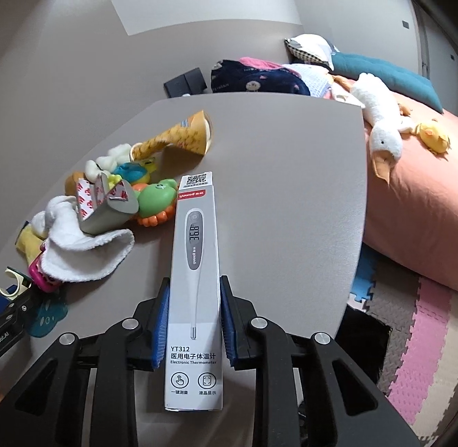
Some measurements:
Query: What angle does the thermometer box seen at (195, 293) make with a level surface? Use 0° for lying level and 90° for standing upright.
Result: 2°
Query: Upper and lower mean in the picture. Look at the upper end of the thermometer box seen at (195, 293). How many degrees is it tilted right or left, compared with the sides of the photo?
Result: Right by 1°
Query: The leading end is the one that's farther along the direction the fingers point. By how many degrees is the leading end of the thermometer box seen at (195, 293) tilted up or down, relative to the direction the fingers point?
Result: Up by 36°
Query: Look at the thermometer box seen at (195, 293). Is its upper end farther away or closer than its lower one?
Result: Farther away
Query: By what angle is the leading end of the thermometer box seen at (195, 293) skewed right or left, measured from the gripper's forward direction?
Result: Right by 1°
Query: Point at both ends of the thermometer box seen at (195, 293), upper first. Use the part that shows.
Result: (198, 171) and (192, 412)
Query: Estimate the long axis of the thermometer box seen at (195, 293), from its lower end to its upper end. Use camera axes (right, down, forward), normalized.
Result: (-0.08, -0.75, 0.66)
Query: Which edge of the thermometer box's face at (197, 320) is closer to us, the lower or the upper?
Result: Lower
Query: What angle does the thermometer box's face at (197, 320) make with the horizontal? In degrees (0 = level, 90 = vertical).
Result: 8°
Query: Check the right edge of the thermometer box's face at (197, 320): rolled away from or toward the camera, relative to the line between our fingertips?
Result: Toward
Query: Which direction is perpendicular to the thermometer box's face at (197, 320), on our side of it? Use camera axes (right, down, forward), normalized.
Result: (-0.05, -0.67, -0.74)
